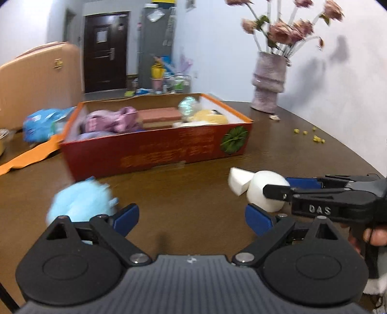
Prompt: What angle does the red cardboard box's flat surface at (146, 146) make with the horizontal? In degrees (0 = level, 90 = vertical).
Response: 87 degrees

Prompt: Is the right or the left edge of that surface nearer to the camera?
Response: Left

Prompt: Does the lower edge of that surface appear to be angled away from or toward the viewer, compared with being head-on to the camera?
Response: Away

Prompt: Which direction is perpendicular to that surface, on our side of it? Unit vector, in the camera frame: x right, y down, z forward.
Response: [0.39, 0.57, -0.73]

